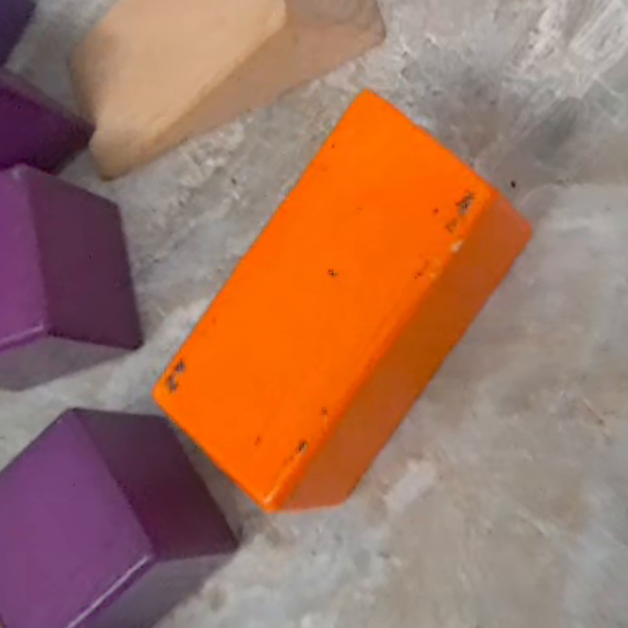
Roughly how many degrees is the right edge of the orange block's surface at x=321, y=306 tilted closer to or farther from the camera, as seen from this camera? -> Closer by 21°
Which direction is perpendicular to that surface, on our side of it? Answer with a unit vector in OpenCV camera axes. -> x=-0.36, y=-0.09, z=-0.93
